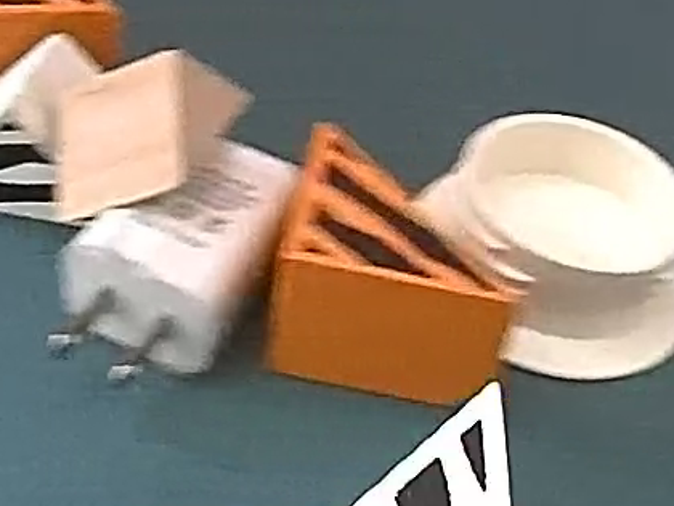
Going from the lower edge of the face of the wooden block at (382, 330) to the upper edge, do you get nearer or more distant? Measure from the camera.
nearer

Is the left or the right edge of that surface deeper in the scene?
left

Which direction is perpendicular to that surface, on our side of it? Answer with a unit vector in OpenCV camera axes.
x=-0.15, y=0.63, z=-0.76

